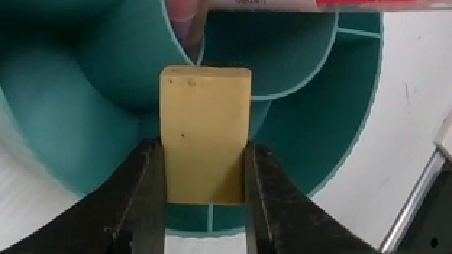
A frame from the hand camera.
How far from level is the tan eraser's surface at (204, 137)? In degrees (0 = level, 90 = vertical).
34°
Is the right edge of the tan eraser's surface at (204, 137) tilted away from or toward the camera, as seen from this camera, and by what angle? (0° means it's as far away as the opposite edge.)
2° toward
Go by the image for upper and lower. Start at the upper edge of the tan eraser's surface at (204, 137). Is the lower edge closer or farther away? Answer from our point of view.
Farther away
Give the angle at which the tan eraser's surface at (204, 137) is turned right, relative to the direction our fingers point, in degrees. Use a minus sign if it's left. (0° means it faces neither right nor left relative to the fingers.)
1
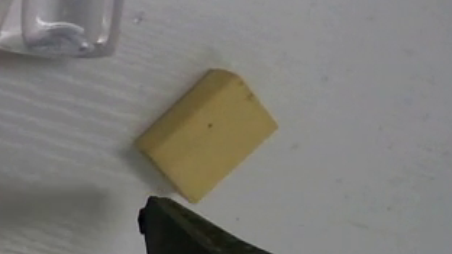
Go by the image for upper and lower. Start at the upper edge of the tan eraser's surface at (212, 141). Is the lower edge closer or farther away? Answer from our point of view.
Farther away
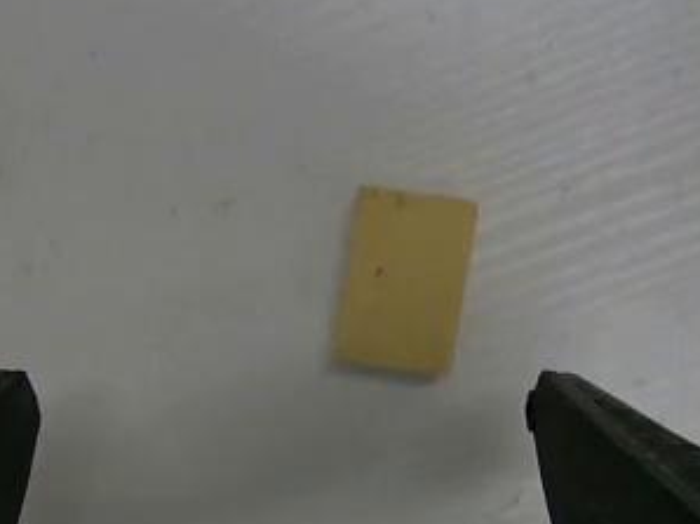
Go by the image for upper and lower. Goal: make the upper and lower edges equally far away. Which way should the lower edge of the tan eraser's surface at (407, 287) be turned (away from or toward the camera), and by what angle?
Turn it 8° toward the camera
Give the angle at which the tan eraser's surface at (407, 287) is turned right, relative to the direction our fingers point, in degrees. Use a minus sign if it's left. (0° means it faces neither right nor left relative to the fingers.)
-3
